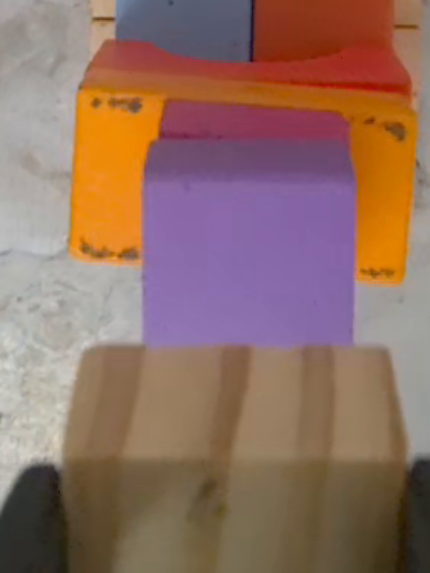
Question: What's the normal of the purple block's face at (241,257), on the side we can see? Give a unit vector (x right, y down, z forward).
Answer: (-0.02, 0.41, -0.91)

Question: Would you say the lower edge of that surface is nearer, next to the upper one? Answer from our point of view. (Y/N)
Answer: N

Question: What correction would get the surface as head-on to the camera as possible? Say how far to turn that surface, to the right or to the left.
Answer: 0 degrees

